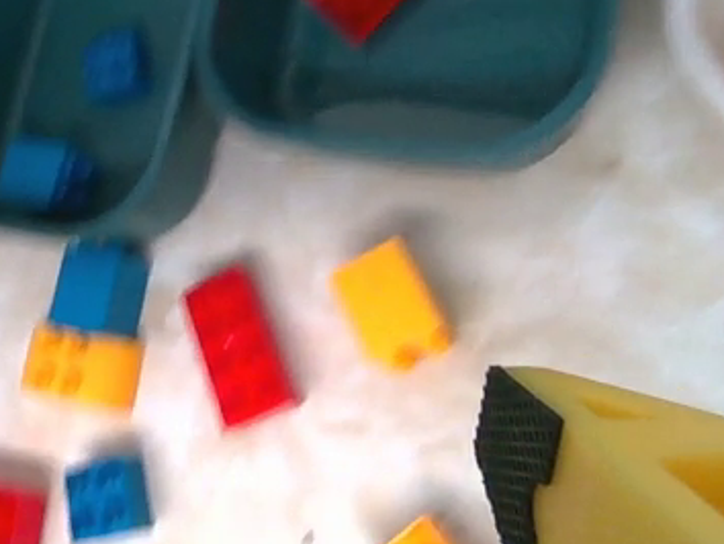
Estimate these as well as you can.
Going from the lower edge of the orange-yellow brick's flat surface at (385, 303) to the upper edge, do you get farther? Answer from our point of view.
yes

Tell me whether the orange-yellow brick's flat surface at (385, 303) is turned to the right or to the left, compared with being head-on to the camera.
to the left

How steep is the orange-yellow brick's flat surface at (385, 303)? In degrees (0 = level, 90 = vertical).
1°

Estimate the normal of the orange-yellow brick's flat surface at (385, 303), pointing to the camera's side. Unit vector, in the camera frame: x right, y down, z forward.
(-0.28, -0.18, -0.94)

